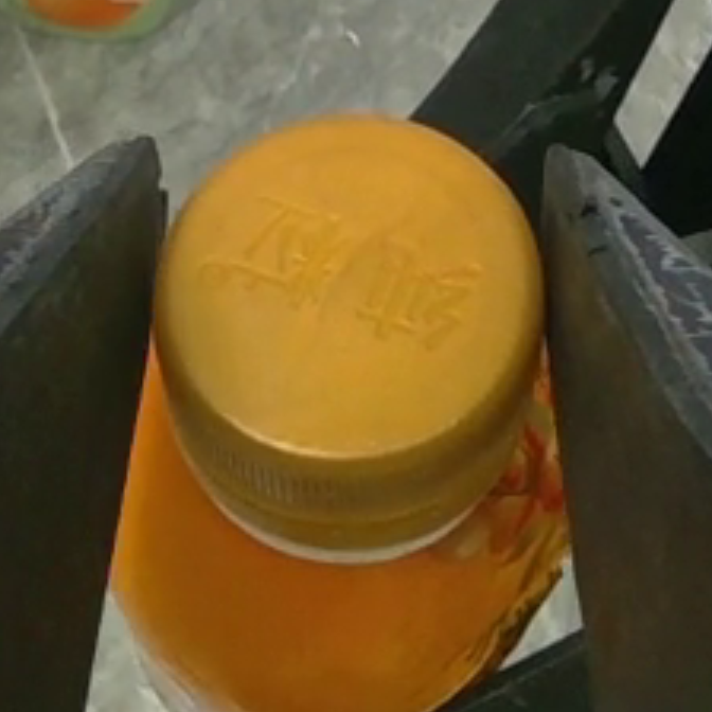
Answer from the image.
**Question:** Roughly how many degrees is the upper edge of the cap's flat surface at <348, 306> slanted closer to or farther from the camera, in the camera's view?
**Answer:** 20° farther from the camera

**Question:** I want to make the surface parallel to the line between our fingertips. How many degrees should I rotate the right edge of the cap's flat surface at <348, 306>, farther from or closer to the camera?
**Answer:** turn it 2° closer to the camera

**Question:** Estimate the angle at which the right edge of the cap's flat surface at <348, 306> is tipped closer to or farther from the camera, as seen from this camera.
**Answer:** 0°

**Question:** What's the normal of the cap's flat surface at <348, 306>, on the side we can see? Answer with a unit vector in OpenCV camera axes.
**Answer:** (0.00, -0.31, -0.95)

